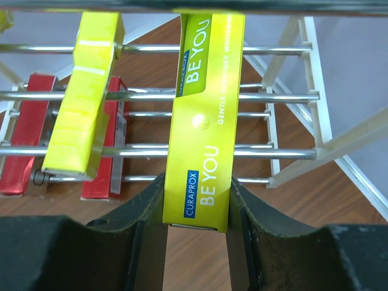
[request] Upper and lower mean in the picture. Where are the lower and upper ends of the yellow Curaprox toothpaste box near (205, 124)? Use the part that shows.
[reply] (192, 228) and (219, 12)
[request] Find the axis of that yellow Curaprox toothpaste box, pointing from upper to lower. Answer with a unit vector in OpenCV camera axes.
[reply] [-0.12, 0.98, -0.17]
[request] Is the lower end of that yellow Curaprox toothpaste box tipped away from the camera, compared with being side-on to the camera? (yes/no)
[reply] no
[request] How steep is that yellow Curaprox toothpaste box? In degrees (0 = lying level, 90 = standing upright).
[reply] 8°
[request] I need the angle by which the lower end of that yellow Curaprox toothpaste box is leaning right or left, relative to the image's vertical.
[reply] 7° left
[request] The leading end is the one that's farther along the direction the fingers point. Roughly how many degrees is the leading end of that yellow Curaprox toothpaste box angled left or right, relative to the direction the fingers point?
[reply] 8° right
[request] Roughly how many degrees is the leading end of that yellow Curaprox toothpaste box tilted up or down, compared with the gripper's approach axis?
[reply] 30° up
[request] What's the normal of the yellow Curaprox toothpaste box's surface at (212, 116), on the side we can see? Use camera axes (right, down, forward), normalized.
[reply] [-0.05, -0.16, -0.99]
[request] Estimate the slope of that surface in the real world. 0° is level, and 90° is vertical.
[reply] 9°
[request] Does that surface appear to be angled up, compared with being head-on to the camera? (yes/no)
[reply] yes
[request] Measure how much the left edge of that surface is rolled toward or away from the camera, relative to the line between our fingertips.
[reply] 1° away
